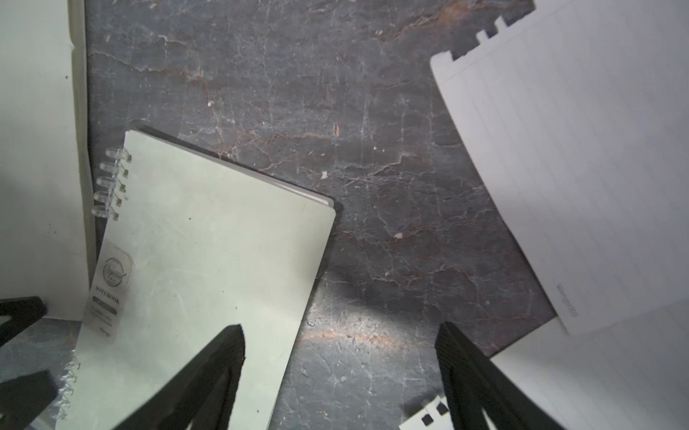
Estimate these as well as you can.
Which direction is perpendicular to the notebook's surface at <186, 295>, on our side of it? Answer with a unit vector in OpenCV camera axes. [-0.17, 0.05, -0.98]
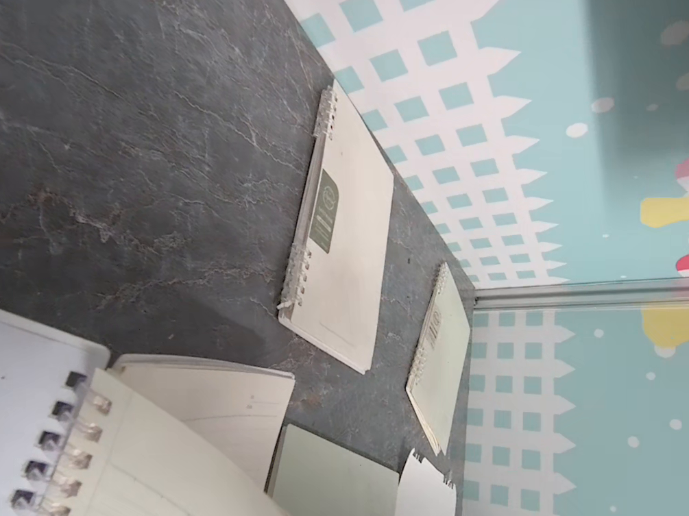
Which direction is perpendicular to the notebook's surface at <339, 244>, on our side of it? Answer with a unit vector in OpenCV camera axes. [0.88, -0.06, -0.47]
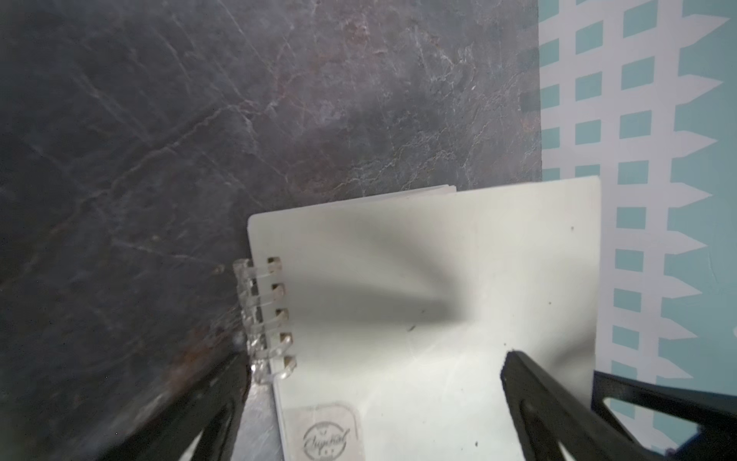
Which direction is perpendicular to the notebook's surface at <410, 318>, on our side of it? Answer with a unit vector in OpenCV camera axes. [0.15, 0.16, -0.97]
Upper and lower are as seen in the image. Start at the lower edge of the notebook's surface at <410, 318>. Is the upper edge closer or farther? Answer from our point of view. Closer.
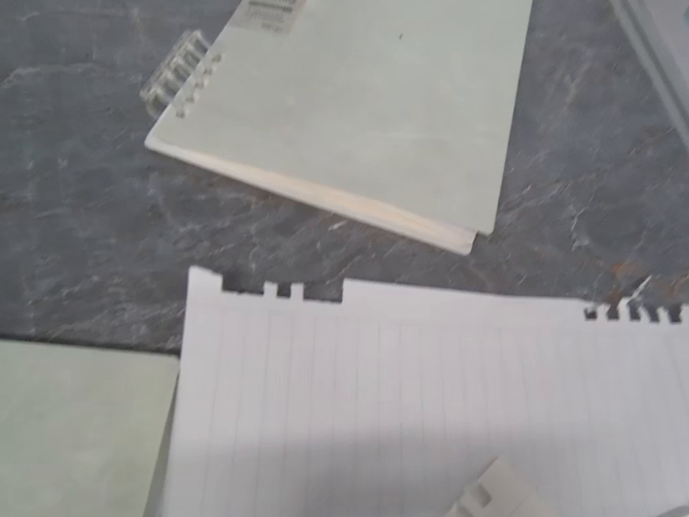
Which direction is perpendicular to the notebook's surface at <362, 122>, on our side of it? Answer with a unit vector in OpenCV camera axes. [0.00, -0.62, -0.78]
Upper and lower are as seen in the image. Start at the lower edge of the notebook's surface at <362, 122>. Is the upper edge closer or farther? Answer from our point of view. Farther.
